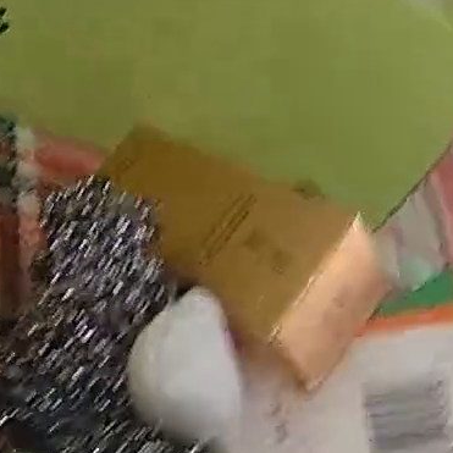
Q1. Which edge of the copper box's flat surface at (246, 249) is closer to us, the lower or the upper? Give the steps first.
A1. Normal (right, down, forward): x=-0.46, y=-0.58, z=-0.67
Result: lower

